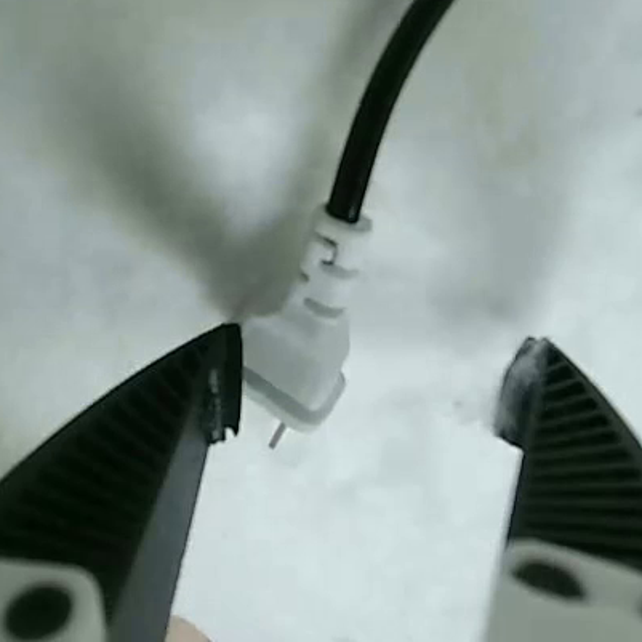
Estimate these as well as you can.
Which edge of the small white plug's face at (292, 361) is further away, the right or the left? Left
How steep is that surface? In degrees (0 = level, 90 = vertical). 23°
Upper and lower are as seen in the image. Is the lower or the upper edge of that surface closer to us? Upper
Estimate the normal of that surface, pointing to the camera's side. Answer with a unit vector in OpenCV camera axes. [-0.13, 0.30, -0.95]
